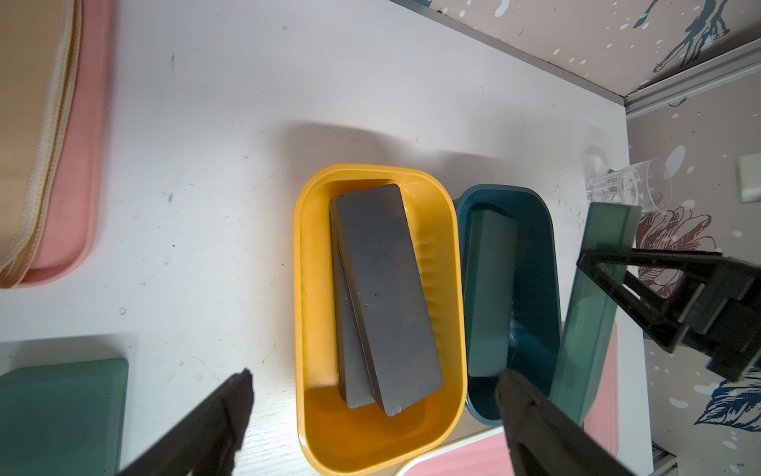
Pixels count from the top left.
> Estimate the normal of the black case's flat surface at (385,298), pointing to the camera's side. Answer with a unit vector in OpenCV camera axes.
(0.40, -0.07, -0.92)
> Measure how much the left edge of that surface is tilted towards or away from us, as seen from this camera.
24° towards
